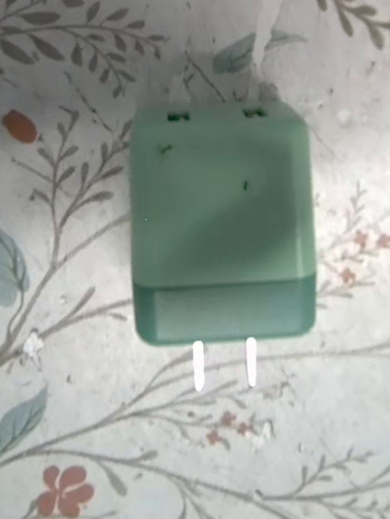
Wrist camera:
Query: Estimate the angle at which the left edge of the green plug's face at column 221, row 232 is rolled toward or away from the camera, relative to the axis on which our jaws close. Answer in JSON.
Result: {"direction": "away", "degrees": 1}
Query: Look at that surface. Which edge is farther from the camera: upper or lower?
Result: The lower edge.
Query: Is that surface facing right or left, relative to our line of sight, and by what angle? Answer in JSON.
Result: {"direction": "right", "degrees": 3}
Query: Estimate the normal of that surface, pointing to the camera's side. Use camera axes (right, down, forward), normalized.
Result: [0.01, 0.35, -0.94]
